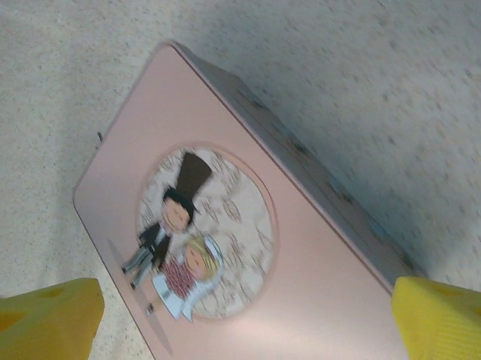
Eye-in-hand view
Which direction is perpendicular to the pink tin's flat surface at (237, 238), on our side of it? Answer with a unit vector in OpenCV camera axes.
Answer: (-0.53, 0.03, -0.85)
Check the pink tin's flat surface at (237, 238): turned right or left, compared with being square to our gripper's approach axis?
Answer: Left
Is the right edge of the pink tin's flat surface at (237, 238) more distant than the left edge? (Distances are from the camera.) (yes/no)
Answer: No
